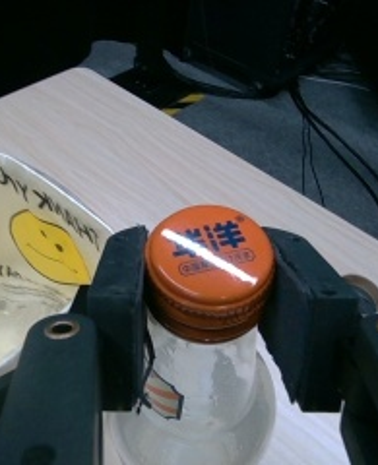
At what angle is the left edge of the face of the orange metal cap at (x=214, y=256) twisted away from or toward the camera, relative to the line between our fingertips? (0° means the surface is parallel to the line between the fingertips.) 0 deg.
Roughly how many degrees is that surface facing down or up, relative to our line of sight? Up by 41 deg.
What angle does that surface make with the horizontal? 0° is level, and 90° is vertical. 4 deg.
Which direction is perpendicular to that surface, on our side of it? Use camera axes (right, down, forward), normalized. [0.05, -0.69, -0.72]
